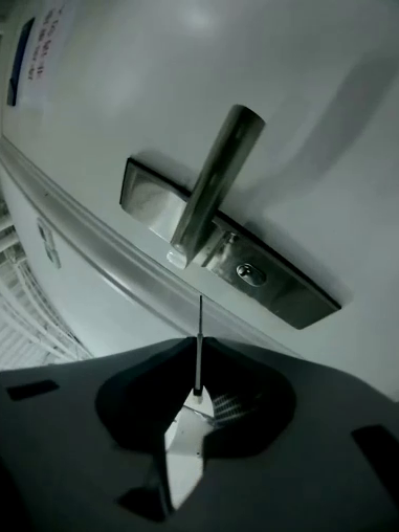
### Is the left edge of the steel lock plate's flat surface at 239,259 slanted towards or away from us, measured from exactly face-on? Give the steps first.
Normal (right, down, forward): [-0.40, 0.53, -0.75]
Result: Away.

